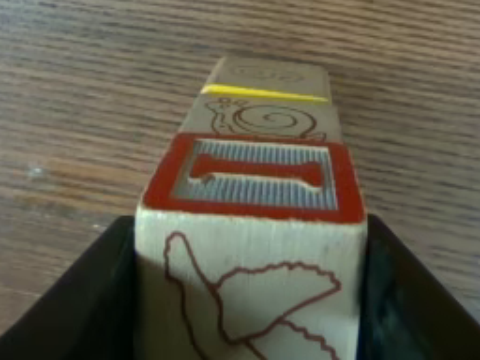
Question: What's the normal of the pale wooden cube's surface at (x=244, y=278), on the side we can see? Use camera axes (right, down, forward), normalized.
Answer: x=-0.05, y=0.39, z=-0.92

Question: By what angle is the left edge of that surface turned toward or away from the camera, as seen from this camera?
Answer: 3 deg away

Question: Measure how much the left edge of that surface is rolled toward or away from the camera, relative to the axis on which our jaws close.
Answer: 2 deg away

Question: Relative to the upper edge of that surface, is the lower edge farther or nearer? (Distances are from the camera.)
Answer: farther

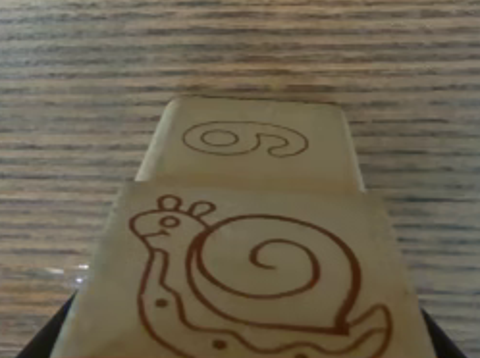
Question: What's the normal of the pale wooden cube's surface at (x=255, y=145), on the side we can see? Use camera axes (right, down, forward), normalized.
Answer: x=0.06, y=-0.86, z=-0.50

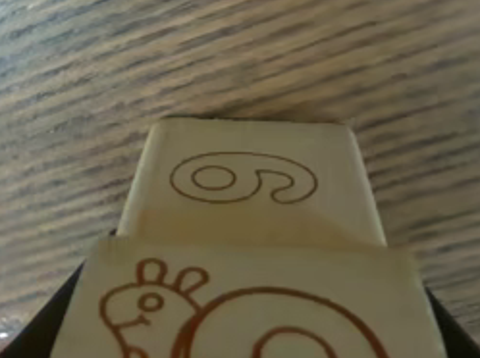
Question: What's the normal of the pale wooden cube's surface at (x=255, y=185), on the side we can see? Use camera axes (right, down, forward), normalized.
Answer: x=0.04, y=-0.78, z=-0.63

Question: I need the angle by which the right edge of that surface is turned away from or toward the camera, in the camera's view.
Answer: 5 deg away

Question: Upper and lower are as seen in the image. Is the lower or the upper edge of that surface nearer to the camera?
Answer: lower

